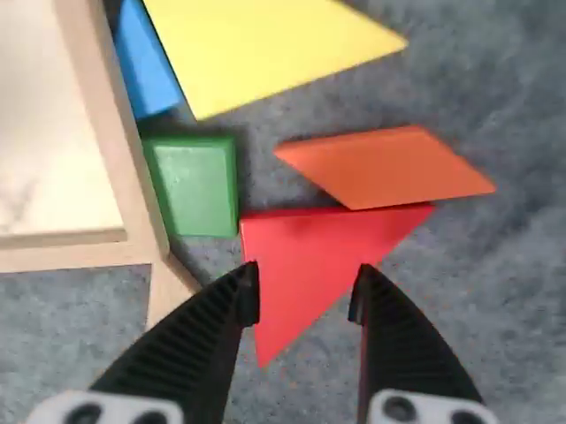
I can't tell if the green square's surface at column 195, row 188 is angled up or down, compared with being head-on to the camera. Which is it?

Down.

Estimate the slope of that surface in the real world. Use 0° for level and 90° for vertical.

2°.

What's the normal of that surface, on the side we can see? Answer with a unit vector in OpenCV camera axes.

(-0.02, 0.44, -0.90)

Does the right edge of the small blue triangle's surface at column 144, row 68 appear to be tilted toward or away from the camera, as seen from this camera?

Toward the camera.

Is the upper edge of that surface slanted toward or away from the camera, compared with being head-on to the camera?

Toward the camera.

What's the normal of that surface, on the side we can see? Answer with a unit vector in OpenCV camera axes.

(-0.08, 0.44, -0.89)

